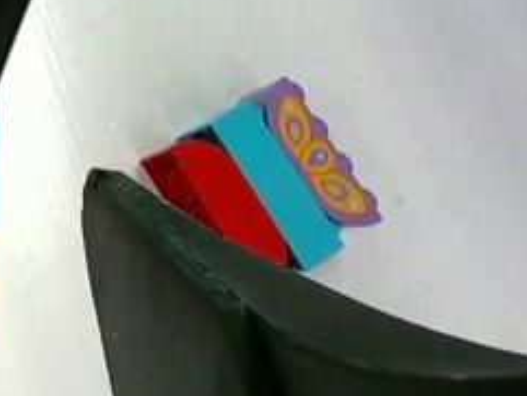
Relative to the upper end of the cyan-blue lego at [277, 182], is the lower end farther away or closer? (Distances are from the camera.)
Farther away
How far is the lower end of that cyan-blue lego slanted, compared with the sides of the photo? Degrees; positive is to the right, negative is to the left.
34
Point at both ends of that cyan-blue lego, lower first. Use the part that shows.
[329, 258] and [228, 111]
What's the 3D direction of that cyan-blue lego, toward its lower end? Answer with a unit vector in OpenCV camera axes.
x=0.52, y=0.84, z=0.16
